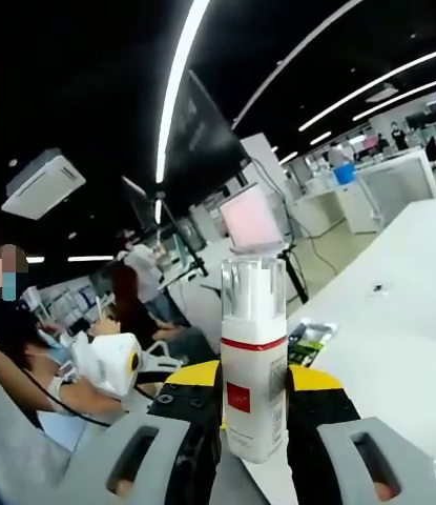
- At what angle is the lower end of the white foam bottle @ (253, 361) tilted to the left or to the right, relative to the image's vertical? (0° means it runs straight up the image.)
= to the right by 1°
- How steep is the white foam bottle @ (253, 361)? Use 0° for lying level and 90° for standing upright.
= 58°
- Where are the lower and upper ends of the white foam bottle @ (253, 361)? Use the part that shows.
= (255, 462) and (251, 257)
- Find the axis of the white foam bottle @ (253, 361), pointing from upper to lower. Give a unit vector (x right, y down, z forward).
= [0.01, 0.99, -0.10]
